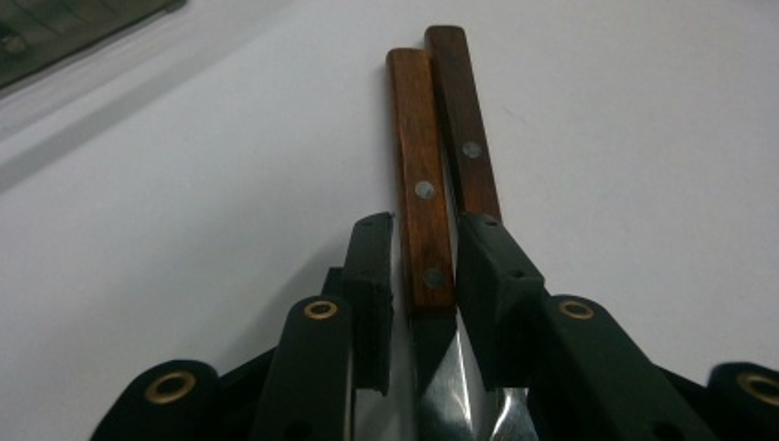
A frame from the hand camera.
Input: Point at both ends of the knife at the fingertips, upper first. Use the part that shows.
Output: 410,48 and 441,440
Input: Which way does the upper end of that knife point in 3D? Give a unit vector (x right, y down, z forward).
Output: x=-0.04, y=-0.91, z=0.41
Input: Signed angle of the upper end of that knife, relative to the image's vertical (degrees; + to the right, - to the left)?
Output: -5
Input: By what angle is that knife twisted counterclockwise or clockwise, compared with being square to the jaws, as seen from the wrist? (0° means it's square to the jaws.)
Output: CCW by 3°
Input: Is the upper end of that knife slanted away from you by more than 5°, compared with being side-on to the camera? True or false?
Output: True
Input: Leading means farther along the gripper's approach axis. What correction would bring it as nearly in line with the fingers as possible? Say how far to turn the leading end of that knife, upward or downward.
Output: Turn it down by 47°
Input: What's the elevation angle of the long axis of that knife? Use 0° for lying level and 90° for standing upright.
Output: 2°
